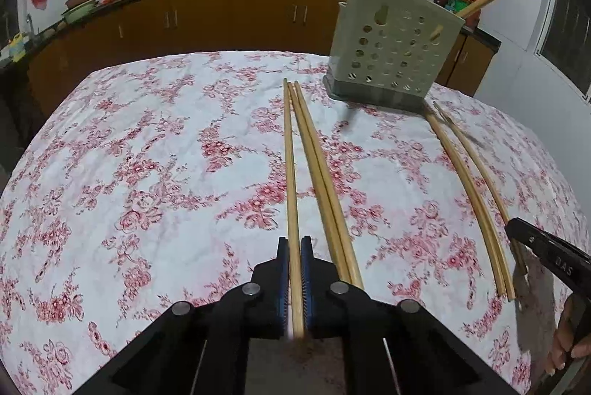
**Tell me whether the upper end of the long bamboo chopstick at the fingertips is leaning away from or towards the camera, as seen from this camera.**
Away.

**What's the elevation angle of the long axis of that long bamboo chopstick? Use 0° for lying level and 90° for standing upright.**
1 degree.

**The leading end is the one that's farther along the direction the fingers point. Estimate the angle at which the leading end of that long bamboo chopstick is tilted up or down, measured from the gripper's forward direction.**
Up by 37 degrees.

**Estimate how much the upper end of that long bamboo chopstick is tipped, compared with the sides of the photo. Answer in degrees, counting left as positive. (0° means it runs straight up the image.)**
3

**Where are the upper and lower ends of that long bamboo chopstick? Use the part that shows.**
(285,78) and (299,338)

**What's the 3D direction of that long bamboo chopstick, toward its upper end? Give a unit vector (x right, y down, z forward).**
(-0.05, -0.82, 0.57)

